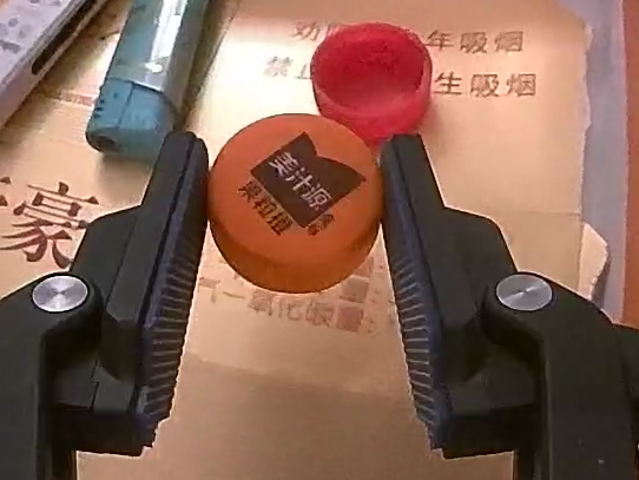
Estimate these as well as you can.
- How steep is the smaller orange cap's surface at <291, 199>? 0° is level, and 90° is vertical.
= 8 degrees.
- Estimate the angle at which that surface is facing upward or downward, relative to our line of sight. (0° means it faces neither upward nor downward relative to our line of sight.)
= 26 degrees upward.
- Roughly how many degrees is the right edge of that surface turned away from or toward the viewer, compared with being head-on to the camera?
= 1 degree away from the viewer.
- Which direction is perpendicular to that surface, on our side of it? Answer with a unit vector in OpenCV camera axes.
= [0.04, -0.39, -0.92]
